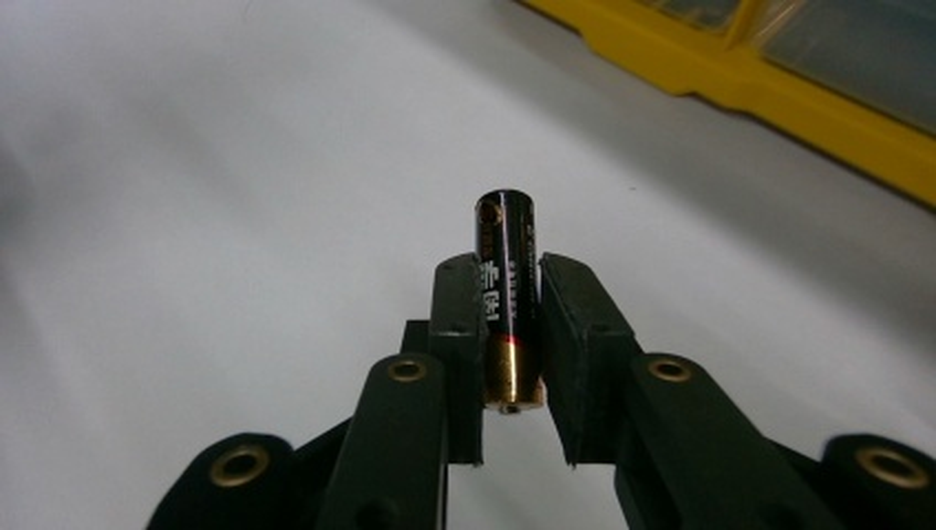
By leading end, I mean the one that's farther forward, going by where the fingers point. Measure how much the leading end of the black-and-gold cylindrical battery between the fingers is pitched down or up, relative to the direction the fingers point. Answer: 58 degrees up.
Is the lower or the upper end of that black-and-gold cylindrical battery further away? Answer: Upper.
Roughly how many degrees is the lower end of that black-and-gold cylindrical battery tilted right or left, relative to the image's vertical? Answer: 4 degrees right.
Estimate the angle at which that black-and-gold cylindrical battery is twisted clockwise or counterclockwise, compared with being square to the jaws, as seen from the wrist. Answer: 3 degrees counterclockwise.
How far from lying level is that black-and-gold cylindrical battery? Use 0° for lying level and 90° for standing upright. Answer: 17 degrees.
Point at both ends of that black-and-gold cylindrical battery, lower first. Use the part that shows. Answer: (516,411) and (502,190)
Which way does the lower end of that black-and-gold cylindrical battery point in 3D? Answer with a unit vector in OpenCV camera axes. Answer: [0.04, 0.97, -0.24]
